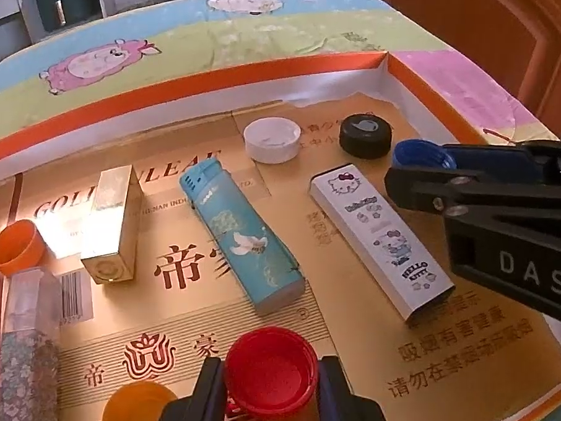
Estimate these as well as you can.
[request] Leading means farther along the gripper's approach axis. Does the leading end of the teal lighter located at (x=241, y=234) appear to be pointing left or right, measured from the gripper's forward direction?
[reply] Left.
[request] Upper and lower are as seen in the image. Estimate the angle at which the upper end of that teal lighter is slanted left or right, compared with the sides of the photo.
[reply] 34 degrees left.
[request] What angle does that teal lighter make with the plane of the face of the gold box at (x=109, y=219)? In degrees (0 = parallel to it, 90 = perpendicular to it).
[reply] 6 degrees.
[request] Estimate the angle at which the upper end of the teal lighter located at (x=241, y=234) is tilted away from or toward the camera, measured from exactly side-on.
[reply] 35 degrees away from the camera.
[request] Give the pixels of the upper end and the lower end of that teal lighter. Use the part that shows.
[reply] (x=194, y=164) and (x=288, y=304)
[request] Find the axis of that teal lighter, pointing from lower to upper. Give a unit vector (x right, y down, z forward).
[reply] [-0.52, -0.66, 0.54]
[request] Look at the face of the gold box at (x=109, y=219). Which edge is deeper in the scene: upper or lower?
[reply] The upper edge.
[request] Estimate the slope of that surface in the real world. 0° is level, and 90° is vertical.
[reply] 3 degrees.
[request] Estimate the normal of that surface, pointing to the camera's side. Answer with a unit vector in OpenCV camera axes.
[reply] [-0.02, -0.72, -0.70]
